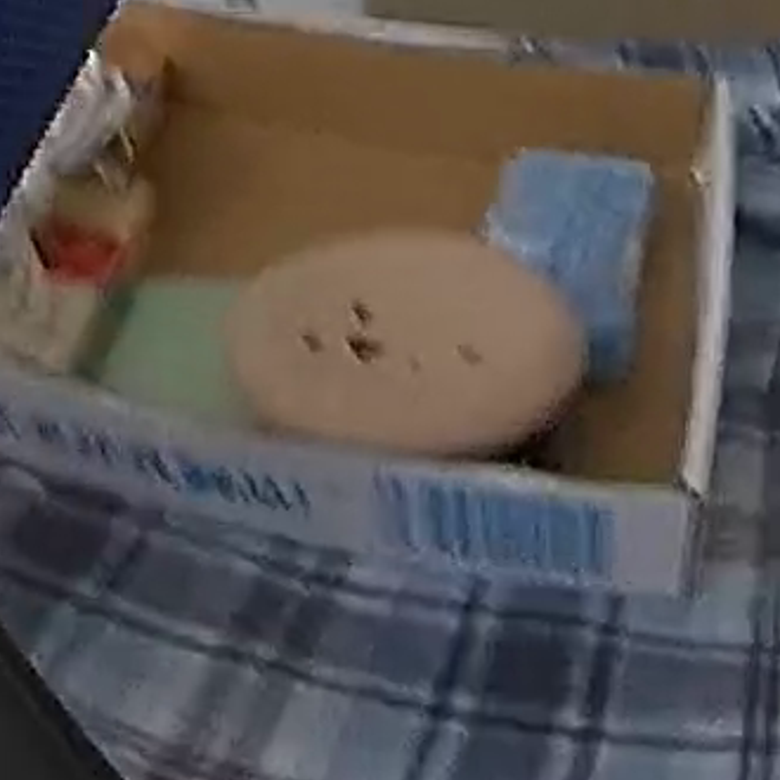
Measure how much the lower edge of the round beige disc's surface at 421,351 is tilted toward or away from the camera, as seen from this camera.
Toward the camera by 47 deg

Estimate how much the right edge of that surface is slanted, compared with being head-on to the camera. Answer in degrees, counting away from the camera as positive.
-6

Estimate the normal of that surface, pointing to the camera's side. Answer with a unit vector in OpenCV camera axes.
(-0.09, -0.71, -0.70)

